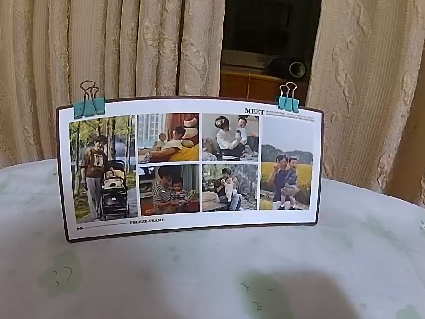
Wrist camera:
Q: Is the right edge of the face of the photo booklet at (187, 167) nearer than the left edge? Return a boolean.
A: false
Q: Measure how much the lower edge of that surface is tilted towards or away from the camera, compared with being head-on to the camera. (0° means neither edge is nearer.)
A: 2° away
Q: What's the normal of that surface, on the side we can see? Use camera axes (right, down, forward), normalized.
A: (0.24, 0.02, -0.97)
